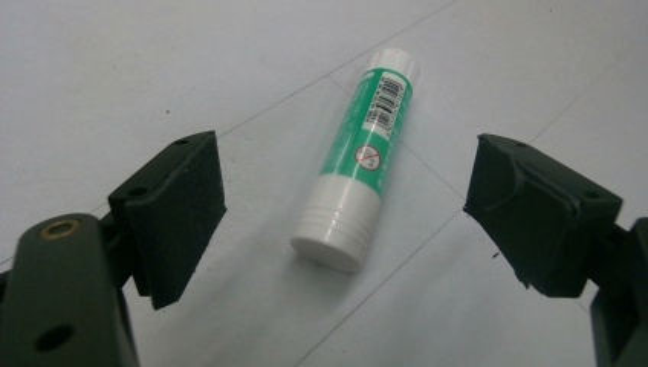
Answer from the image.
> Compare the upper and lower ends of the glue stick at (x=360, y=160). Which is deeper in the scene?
Upper.
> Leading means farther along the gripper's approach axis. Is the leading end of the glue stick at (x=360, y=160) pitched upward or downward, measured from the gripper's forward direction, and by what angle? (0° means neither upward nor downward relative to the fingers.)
47 degrees up.
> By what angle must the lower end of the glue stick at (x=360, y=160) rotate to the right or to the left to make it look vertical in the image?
Turn it 19 degrees right.
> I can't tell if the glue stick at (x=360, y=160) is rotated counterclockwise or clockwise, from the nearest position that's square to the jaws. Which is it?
CW.
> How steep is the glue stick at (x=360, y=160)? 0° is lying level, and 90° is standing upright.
2 degrees.
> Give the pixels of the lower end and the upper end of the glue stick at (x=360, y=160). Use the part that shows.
(x=323, y=265) and (x=399, y=49)
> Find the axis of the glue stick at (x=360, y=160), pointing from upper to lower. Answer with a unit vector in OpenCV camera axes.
(-0.33, 0.85, -0.40)
